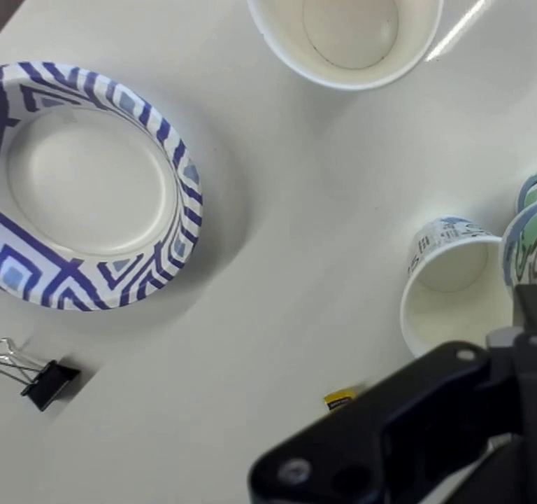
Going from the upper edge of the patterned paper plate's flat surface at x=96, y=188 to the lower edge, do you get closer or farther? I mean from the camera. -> farther
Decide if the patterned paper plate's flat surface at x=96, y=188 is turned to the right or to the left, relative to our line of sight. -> to the left
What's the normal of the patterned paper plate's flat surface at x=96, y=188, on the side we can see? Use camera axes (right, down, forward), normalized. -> [-0.17, 0.30, -0.94]
